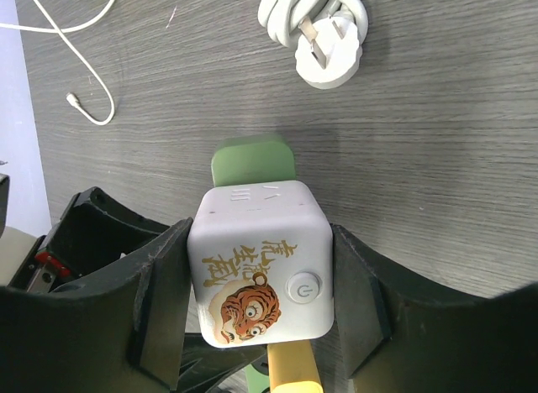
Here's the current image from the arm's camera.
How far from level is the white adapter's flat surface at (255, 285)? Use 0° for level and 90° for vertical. 43 degrees
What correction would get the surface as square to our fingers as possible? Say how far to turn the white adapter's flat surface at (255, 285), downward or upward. Turn it downward by 36 degrees
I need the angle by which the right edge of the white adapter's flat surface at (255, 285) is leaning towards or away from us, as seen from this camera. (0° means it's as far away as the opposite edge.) Away from us by 1 degree
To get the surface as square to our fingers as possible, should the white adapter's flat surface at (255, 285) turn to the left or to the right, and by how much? Turn it to the left by 4 degrees
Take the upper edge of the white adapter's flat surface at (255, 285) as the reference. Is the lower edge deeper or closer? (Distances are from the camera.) Deeper
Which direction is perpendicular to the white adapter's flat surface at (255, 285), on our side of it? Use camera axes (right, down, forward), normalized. x=0.06, y=0.27, z=-0.96
